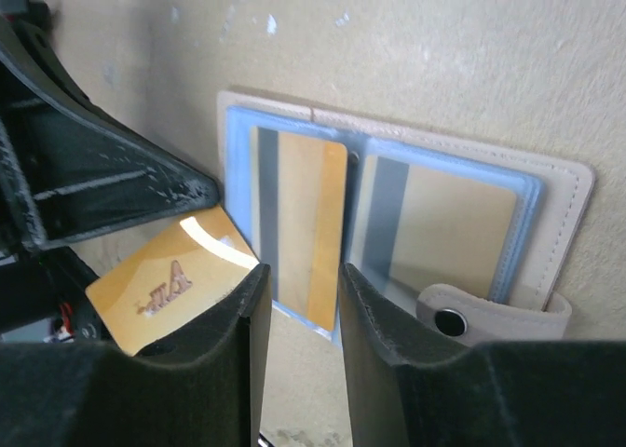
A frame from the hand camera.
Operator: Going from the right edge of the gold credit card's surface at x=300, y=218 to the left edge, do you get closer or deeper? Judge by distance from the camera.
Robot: Deeper
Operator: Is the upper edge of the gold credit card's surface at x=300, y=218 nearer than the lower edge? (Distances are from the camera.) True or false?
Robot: True
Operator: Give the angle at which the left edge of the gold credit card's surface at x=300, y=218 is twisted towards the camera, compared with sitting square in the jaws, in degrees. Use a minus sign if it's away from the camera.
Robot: -41
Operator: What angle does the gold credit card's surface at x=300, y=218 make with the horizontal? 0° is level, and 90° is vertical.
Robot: 2 degrees
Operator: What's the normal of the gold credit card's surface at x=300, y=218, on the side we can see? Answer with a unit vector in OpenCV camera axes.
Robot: [-0.64, 0.24, -0.73]
